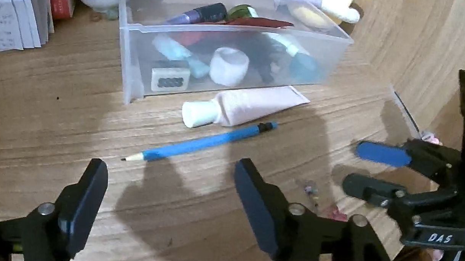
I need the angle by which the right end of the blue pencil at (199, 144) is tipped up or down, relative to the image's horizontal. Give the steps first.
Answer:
Ends: right (277, 124); left (121, 160)
Result: 13 degrees up
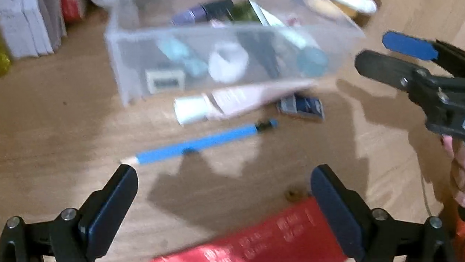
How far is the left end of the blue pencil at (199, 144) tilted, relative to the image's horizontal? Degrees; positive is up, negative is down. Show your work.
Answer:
Ends: left (121, 163); right (277, 122)
Result: -15
